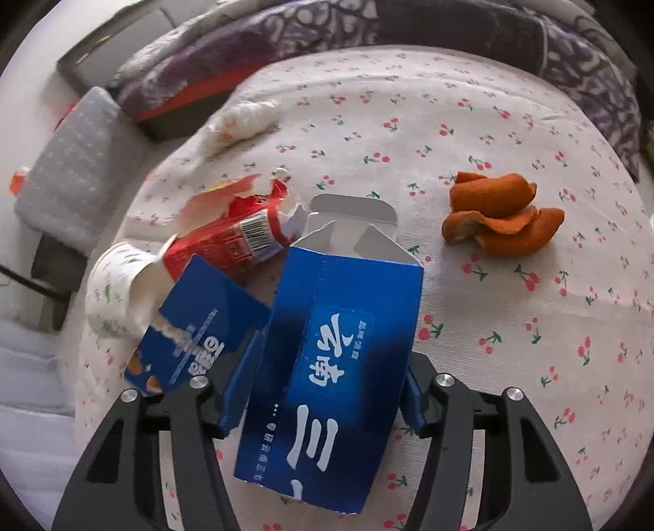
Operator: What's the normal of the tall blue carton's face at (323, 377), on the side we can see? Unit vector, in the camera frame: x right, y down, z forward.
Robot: [-0.19, -0.33, -0.92]
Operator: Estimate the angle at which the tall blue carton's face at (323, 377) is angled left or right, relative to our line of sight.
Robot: Left by 12 degrees
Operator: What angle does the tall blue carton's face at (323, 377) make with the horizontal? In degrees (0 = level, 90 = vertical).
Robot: 4 degrees
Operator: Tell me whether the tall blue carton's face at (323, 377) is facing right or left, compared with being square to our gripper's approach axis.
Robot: Left
